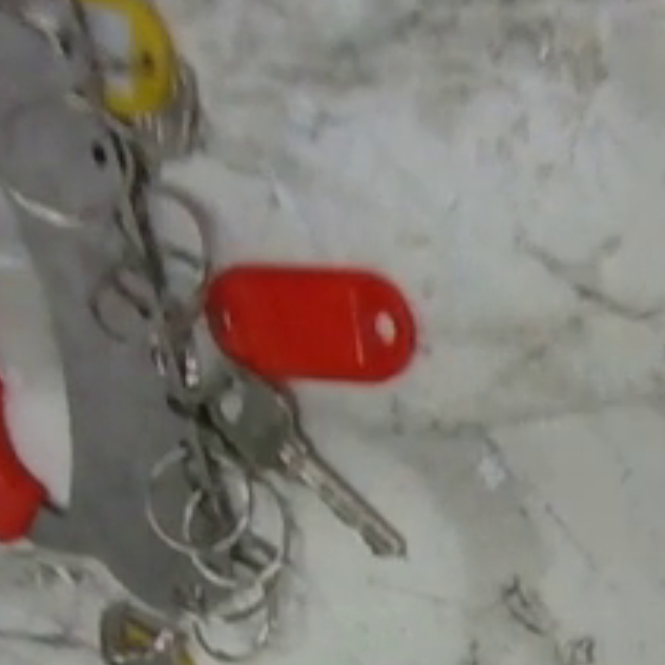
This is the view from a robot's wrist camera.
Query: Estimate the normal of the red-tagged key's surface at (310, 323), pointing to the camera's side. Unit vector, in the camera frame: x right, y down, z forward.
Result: x=-0.63, y=0.21, z=-0.75
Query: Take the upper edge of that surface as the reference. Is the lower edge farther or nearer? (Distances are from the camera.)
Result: Farther.
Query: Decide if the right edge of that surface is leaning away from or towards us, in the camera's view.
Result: Towards us.
